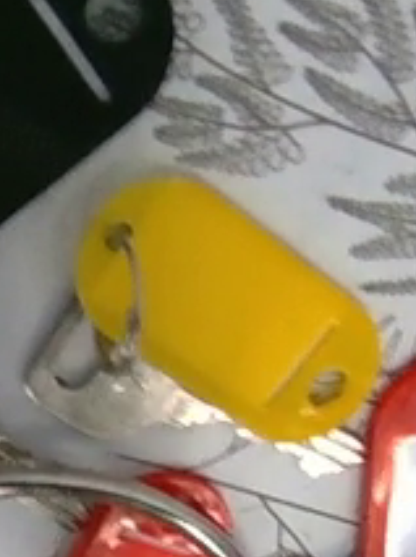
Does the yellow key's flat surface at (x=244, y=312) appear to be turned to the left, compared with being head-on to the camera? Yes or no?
no
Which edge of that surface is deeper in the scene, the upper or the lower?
the lower edge
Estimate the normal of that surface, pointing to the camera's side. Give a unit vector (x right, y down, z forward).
[0.35, 0.33, -0.88]
